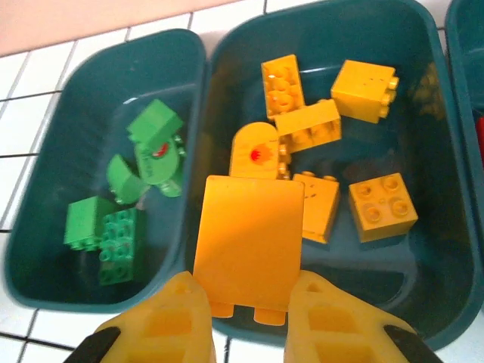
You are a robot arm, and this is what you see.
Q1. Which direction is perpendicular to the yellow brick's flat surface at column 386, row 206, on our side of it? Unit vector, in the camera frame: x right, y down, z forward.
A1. x=-0.33, y=-0.32, z=-0.89

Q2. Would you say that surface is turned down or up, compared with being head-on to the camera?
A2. up

